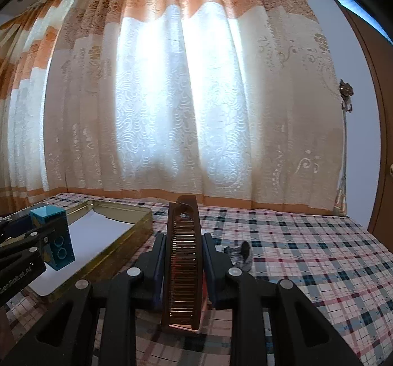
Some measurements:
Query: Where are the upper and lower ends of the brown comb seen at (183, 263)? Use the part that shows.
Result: (185, 195) and (181, 329)
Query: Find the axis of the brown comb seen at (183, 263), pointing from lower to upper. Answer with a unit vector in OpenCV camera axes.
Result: (-0.02, -0.74, 0.67)
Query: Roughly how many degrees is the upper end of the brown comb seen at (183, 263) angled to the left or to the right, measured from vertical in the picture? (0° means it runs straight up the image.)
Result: right by 2°
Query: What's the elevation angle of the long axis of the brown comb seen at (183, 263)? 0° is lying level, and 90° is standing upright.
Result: 35°
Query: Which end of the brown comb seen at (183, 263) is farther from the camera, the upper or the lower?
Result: upper
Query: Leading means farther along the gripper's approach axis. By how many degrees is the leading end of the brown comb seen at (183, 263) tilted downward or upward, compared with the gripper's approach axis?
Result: up by 37°
